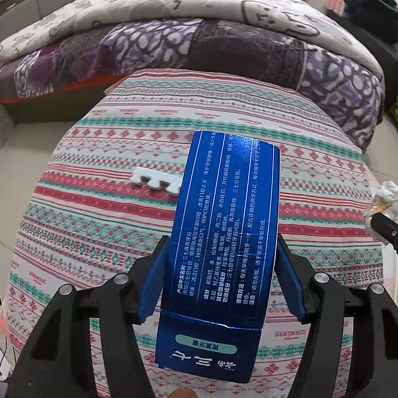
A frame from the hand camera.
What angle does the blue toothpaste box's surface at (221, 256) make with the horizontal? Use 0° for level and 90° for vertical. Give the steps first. Normal (right, down, forward): (-0.13, -0.27, -0.95)
Up: (-0.02, -0.40, -0.91)
Result: 10 degrees
